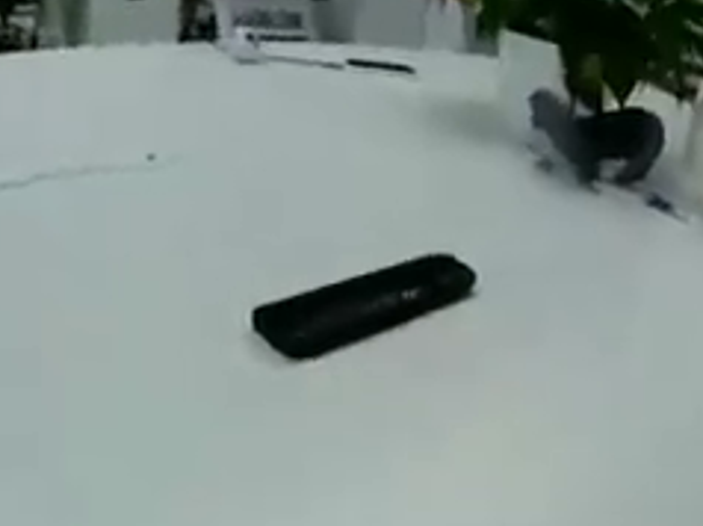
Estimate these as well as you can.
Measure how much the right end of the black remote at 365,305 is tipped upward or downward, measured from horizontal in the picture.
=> 20° up.
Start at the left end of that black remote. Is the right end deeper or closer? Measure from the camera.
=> Deeper.
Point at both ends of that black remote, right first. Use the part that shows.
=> 471,265 and 258,343
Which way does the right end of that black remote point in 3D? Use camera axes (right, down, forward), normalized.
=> x=0.75, y=-0.23, z=0.62
